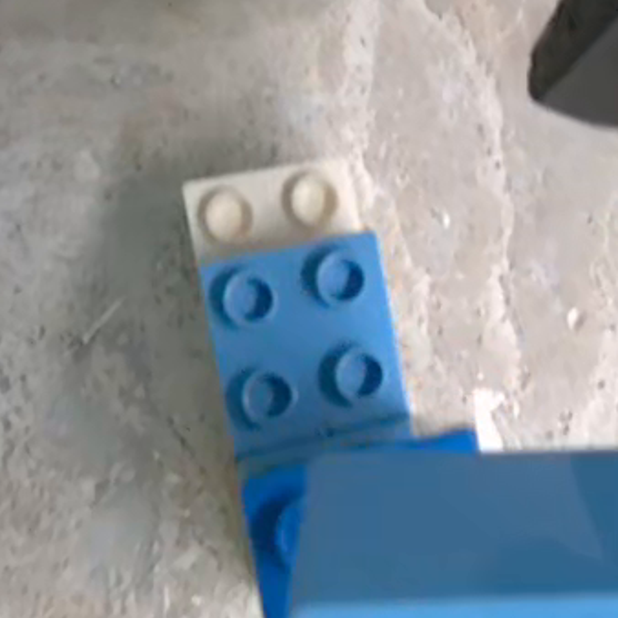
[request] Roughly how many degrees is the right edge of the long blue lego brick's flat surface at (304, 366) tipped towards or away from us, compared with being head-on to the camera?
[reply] 4° towards
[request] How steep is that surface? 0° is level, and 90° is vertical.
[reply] 10°
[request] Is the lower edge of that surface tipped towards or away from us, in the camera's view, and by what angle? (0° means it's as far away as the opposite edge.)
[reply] 6° away
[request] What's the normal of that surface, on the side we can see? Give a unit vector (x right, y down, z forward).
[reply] (-0.07, 0.06, -1.00)
